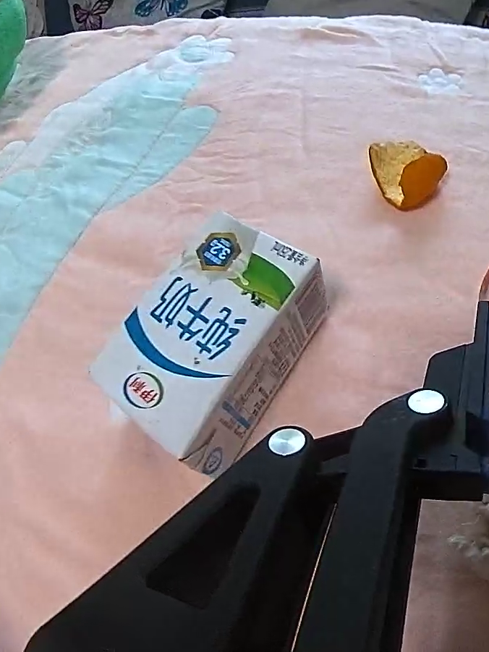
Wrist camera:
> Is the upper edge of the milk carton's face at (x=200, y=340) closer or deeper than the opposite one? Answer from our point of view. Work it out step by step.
Normal (right, down, forward): [-0.30, -0.49, -0.82]
Result: deeper
